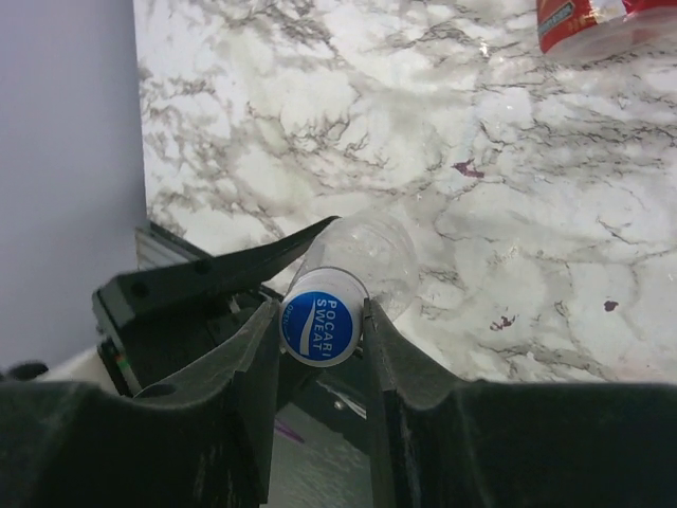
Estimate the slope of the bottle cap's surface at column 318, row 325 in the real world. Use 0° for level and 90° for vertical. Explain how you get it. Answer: Normal (right, down, forward): (0.01, 0.05, -1.00)
Up: (-0.62, 0.25, -0.74)
Result: 42°
